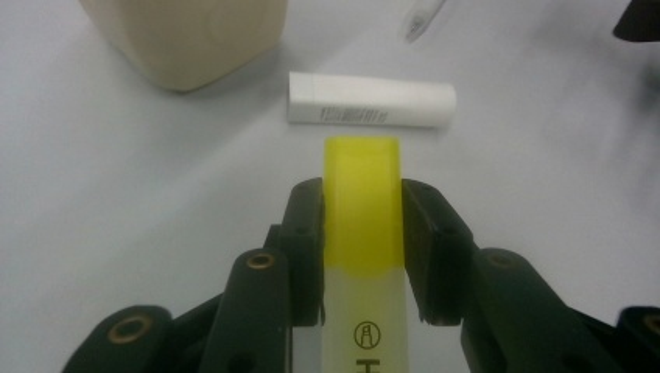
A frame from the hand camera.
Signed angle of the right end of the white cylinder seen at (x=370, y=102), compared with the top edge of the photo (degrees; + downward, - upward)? 5
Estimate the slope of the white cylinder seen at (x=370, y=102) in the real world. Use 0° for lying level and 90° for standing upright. 2 degrees
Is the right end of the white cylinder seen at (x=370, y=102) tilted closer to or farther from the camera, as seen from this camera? farther
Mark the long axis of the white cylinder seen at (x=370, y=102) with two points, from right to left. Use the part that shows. (x=455, y=109) and (x=287, y=95)
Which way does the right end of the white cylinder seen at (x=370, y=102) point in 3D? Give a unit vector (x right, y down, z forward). (0.98, 0.03, 0.18)
